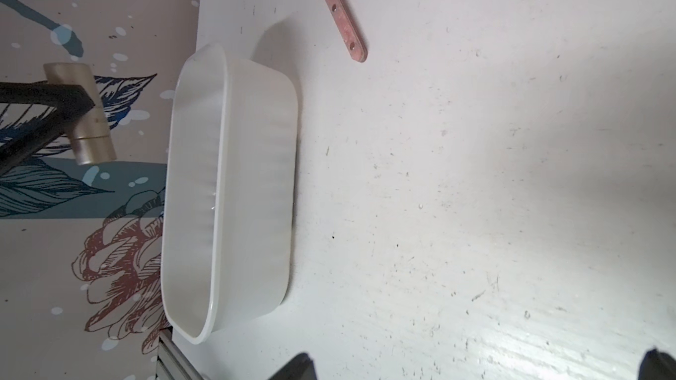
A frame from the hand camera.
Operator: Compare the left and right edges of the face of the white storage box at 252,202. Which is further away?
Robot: right
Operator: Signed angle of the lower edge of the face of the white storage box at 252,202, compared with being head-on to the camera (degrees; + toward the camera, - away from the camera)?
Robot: -3
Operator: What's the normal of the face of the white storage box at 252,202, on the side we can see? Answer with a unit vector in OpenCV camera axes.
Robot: (0.66, 0.02, -0.75)
